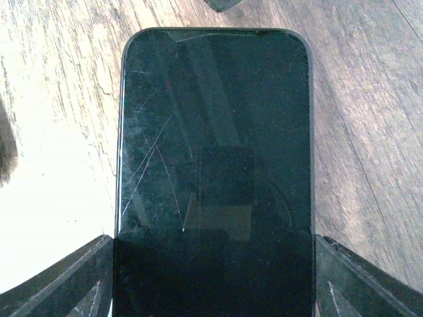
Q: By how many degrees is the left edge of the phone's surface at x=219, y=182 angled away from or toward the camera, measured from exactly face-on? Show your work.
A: Normal (right, down, forward): (0.00, -0.09, -1.00)
Result: 2° toward the camera
